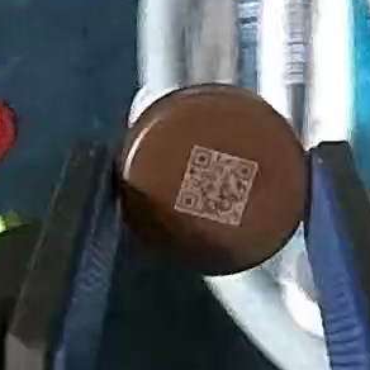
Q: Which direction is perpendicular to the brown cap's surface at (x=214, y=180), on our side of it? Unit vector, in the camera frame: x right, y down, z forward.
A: [0.04, 0.14, -0.99]
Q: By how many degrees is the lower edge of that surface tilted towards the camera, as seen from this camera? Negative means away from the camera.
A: -8
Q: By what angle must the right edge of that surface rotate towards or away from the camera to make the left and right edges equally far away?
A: Turn it 4° towards the camera.
